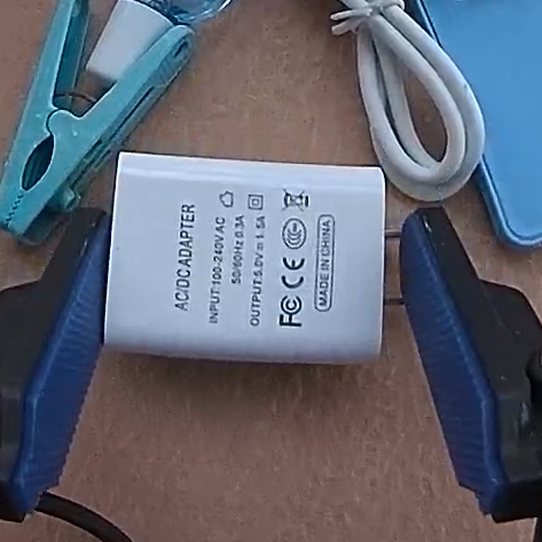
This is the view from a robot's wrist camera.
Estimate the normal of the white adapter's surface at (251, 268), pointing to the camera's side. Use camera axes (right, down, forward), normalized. (0.05, -0.12, -0.99)
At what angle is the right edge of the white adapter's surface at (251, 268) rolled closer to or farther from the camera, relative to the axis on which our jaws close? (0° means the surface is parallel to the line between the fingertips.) farther from the camera by 2°
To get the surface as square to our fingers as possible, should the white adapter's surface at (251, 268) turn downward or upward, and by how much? turn it downward by 40°
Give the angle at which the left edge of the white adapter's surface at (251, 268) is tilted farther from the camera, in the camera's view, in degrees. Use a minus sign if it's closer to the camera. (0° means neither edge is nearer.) -2
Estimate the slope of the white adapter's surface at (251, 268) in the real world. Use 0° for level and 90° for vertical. 5°
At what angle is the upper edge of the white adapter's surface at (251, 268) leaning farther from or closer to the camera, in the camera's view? farther from the camera by 7°
